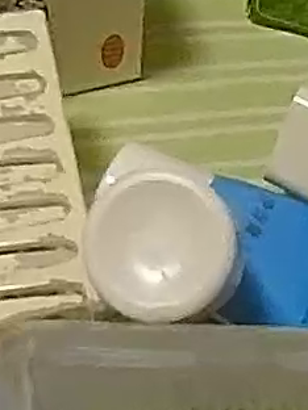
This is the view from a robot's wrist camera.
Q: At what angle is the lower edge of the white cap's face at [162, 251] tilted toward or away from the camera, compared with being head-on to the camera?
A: toward by 6°
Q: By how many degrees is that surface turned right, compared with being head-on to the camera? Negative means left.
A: -10
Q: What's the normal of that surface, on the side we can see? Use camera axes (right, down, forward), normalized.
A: x=-0.17, y=-0.14, z=-0.97
